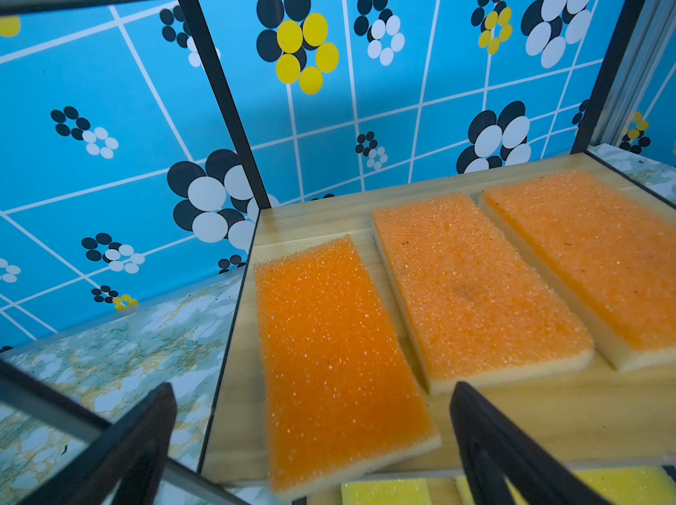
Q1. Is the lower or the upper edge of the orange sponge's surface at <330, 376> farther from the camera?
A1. The upper edge

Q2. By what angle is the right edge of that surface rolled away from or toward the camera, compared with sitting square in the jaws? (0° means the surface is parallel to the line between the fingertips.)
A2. Toward the camera by 12 deg

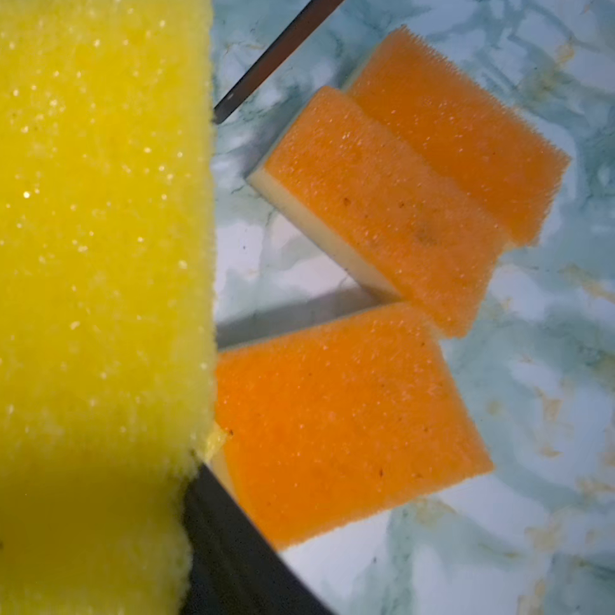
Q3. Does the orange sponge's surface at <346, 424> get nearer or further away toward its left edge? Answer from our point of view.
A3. Nearer

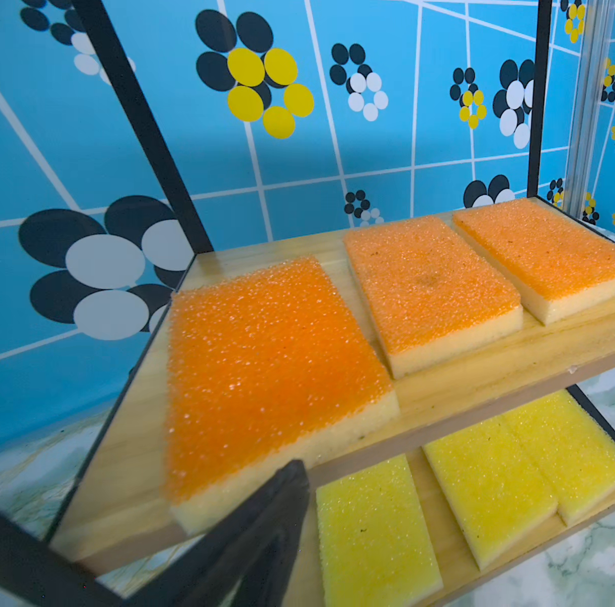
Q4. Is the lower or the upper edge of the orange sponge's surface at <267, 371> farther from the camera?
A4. The upper edge

